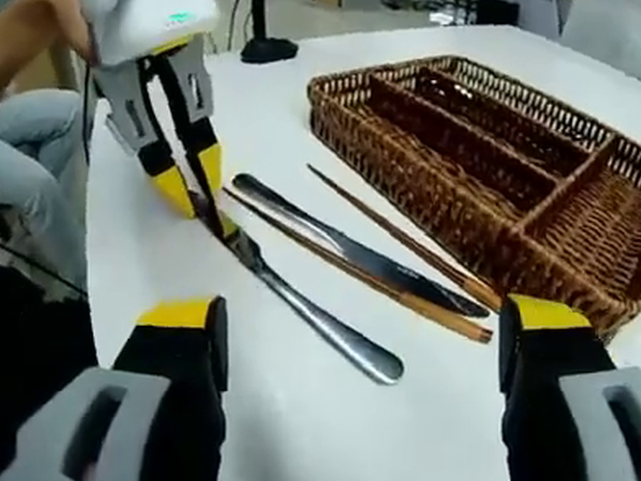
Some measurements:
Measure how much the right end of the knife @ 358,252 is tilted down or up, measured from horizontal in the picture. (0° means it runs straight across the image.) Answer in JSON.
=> {"direction": "down", "degrees": 30}
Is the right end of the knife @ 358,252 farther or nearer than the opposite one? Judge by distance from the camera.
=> Nearer.
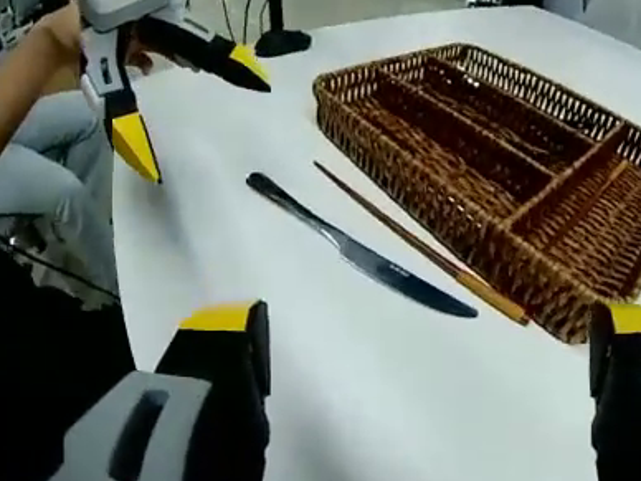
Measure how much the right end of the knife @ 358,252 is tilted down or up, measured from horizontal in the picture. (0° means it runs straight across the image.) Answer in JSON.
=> {"direction": "down", "degrees": 34}
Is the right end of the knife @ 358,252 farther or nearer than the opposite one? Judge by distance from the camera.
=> Nearer.
